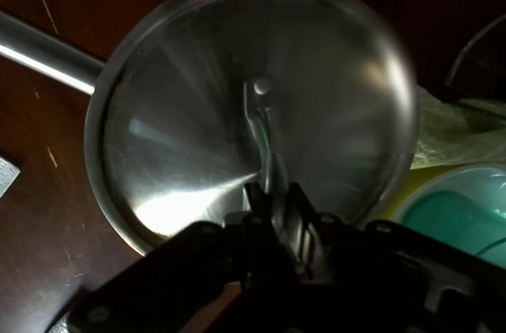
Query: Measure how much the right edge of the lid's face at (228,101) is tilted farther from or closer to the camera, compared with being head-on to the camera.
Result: 7 degrees farther
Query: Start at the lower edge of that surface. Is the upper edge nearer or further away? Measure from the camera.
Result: nearer
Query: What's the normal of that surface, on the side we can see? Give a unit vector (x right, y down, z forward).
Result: (0.18, 0.34, -0.92)
